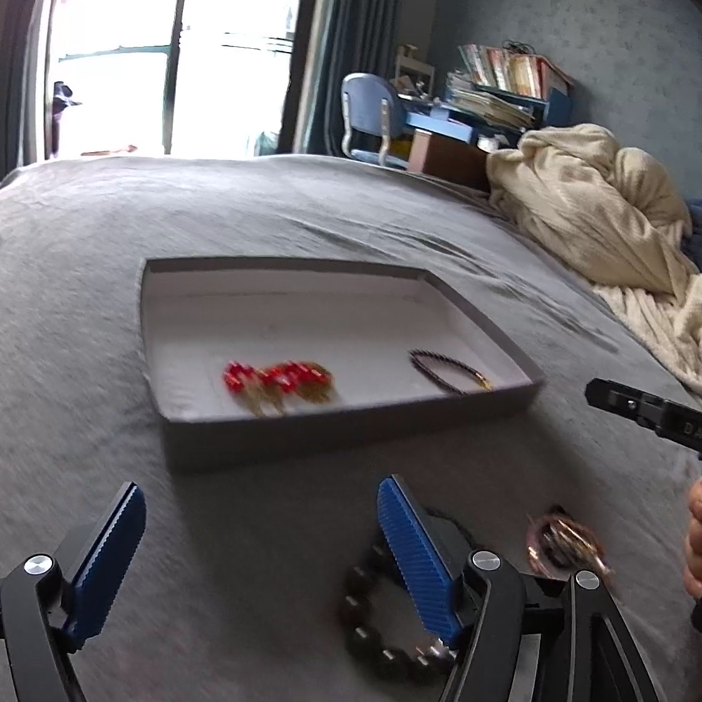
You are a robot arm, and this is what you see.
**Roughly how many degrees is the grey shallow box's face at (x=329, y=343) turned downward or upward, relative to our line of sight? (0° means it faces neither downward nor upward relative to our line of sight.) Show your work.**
Normal (right, down, forward): [0.28, -0.80, -0.52]
Result: up by 57°

